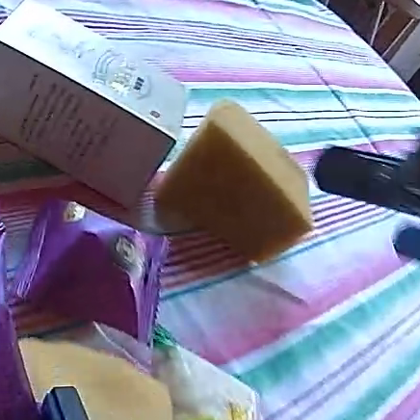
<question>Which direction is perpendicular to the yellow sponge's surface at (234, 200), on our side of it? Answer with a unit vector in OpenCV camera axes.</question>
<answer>x=-0.16, y=0.54, z=-0.83</answer>
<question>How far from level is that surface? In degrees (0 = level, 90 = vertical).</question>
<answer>87 degrees</answer>
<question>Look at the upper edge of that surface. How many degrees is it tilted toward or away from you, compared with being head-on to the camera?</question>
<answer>Toward by 32 degrees</answer>
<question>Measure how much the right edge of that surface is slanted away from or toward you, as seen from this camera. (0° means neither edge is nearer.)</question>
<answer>Toward by 8 degrees</answer>
